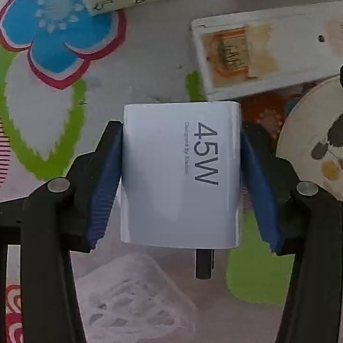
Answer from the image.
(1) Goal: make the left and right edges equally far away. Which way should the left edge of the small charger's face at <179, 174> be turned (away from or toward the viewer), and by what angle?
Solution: Turn it 8 degrees toward the viewer.
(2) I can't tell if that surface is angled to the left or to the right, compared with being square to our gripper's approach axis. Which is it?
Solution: To the left.
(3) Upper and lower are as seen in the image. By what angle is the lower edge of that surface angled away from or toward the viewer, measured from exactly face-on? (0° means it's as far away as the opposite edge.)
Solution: 6 degrees away from the viewer.
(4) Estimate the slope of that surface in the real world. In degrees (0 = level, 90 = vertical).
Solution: 12 degrees.
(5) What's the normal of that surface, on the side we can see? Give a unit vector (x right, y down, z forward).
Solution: [-0.17, 0.09, -0.98]
